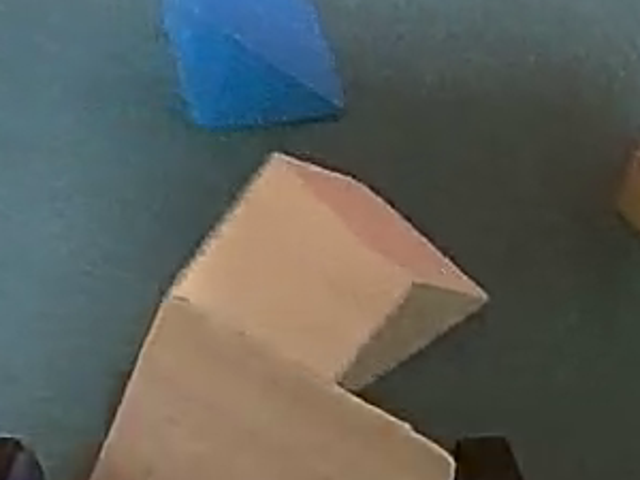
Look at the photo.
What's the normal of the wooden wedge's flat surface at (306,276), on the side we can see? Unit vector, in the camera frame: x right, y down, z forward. x=-0.49, y=-0.11, z=-0.87
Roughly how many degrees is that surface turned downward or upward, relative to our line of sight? 6° up
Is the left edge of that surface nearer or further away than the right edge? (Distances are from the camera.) further away
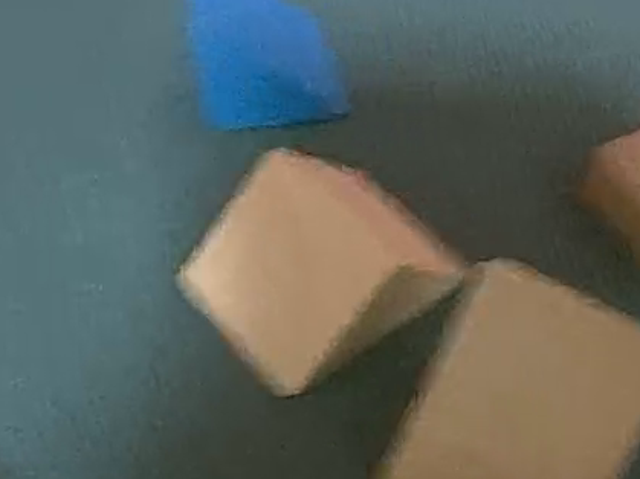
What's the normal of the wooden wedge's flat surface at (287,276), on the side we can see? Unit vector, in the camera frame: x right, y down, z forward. x=-0.53, y=-0.08, z=-0.84
